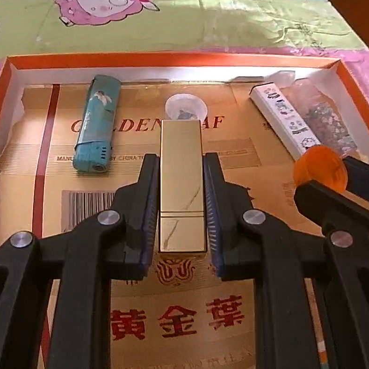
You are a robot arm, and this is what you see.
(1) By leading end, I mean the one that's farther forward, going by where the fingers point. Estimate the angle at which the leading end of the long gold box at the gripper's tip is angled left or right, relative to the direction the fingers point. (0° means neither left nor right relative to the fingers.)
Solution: 1 deg right
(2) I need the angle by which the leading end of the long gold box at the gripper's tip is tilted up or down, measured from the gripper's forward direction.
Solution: 33 deg up
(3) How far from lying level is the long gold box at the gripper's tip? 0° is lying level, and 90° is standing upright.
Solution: 1 deg
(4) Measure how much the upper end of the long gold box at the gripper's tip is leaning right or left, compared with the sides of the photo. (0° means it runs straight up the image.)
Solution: 0 deg
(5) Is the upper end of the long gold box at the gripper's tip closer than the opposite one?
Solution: no
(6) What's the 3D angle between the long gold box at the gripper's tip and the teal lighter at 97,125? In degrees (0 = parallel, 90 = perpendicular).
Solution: 6 deg
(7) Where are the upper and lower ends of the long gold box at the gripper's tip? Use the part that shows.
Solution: 182,115 and 181,255
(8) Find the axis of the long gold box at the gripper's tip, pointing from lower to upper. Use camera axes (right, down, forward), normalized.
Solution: [0.00, -0.92, 0.39]
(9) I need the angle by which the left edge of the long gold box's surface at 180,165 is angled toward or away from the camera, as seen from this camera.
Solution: 2 deg toward
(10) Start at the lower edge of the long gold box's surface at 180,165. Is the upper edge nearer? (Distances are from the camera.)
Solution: no
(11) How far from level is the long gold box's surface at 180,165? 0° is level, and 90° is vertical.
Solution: 6 deg
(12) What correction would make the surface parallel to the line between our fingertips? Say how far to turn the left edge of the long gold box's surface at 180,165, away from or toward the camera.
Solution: turn it 1 deg away from the camera
